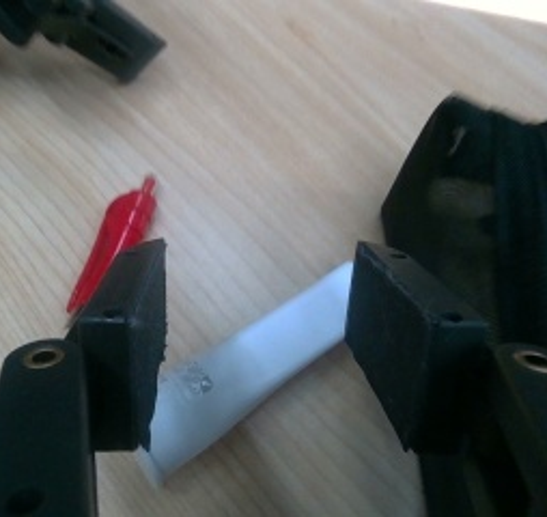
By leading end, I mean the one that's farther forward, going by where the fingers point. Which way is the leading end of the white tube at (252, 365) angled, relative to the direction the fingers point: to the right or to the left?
To the right.
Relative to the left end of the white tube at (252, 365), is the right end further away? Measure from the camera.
Yes.
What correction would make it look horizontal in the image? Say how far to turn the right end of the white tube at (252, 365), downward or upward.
Turn it downward by 37°.
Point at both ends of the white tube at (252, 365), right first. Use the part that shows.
(367, 278) and (133, 456)
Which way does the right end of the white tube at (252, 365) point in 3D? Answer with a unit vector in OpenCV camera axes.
[0.71, -0.47, 0.52]
